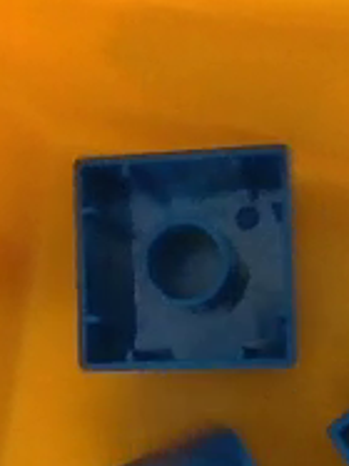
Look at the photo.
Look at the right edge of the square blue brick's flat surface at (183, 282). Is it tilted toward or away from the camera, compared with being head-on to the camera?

Toward.

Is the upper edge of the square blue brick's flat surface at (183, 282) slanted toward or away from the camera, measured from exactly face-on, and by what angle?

Away by 2 degrees.

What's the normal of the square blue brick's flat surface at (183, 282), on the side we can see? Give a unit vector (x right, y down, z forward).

x=-0.17, y=-0.08, z=-0.98

